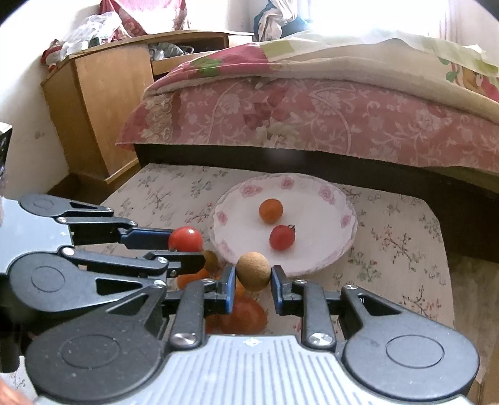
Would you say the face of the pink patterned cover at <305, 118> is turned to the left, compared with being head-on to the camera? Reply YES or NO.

YES

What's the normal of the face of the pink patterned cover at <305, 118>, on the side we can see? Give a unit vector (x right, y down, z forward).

[-0.42, 0.27, -0.87]

